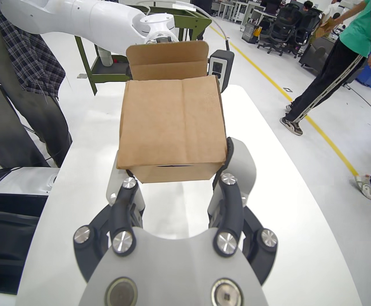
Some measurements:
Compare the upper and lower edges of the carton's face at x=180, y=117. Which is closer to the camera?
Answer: The lower edge.
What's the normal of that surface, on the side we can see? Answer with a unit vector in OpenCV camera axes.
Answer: (0.01, -0.23, -0.97)
